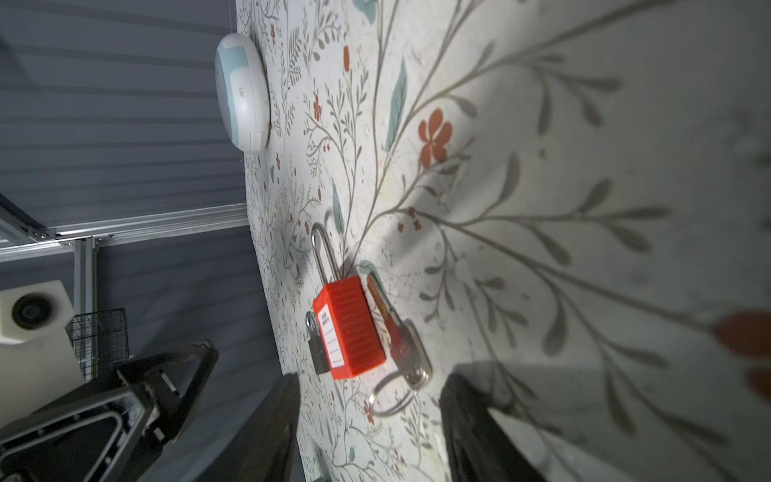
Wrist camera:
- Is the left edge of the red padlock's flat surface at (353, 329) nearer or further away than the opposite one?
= Nearer.
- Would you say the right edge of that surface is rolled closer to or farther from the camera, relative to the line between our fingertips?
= Farther from the camera.
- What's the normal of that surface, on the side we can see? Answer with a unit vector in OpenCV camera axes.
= [0.29, -0.41, -0.86]
